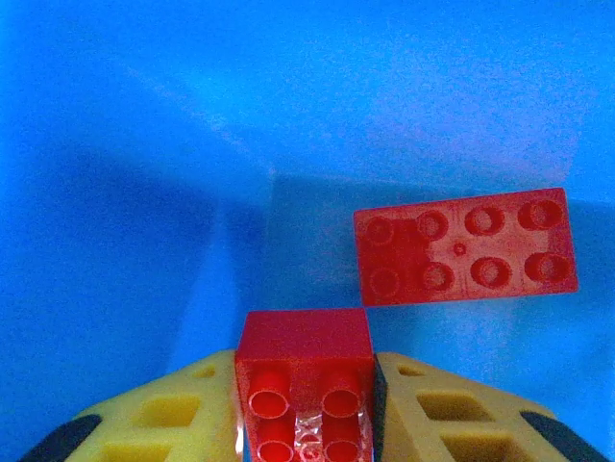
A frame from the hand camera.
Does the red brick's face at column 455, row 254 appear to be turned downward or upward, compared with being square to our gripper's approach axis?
upward
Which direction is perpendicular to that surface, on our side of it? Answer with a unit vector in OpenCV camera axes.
[-0.14, -0.05, -0.99]
